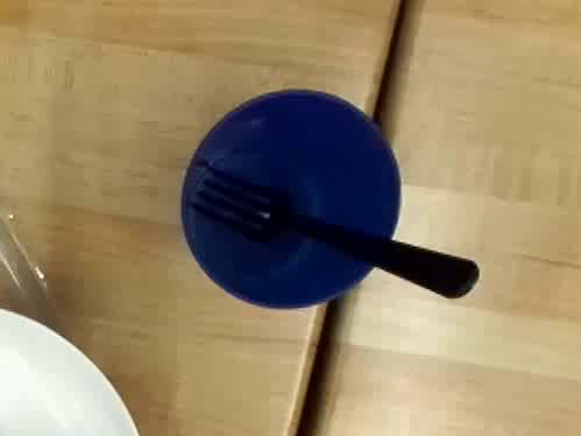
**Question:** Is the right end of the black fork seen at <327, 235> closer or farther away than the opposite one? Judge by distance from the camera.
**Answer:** closer

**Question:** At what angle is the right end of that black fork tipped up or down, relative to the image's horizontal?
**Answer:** 18 degrees down

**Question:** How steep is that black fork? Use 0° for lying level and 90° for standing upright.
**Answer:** 63 degrees

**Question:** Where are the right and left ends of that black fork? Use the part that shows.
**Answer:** <475, 283> and <191, 190>

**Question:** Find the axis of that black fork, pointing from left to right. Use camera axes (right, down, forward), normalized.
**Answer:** (0.55, 0.20, -0.81)

